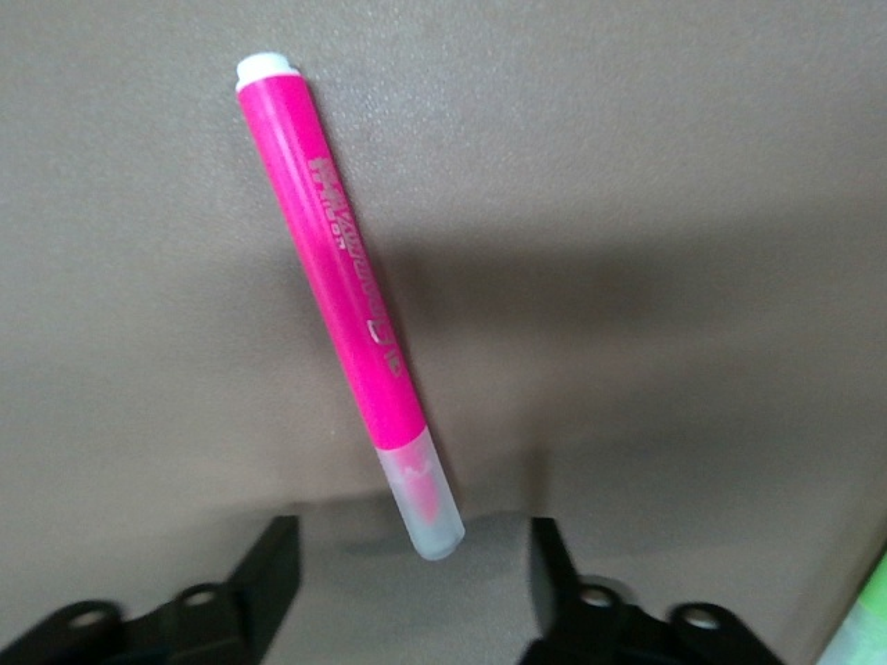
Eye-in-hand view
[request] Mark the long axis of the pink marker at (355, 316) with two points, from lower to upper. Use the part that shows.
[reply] (447, 555) and (256, 54)
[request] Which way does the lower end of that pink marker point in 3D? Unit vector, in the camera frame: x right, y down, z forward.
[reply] x=0.30, y=0.91, z=0.28
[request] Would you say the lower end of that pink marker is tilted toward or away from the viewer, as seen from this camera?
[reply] Away.
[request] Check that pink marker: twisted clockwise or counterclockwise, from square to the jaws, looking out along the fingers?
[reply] CCW.
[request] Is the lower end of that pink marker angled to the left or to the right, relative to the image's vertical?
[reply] Right.
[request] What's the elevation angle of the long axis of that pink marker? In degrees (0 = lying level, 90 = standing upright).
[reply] 0°.
